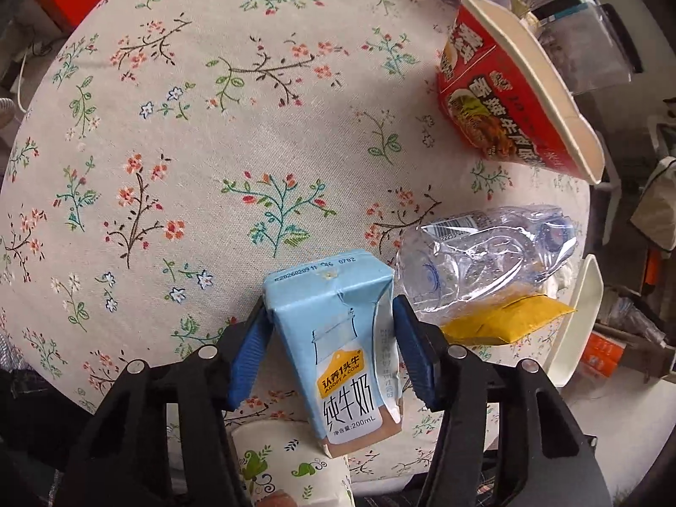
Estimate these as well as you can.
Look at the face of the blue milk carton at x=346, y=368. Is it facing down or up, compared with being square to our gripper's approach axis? up
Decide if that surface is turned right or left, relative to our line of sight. right
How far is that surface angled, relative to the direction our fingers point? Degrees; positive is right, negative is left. 17
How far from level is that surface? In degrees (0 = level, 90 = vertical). 1 degree
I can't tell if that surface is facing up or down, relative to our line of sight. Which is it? down
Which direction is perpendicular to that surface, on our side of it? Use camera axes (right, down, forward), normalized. [0.32, 0.15, -0.93]
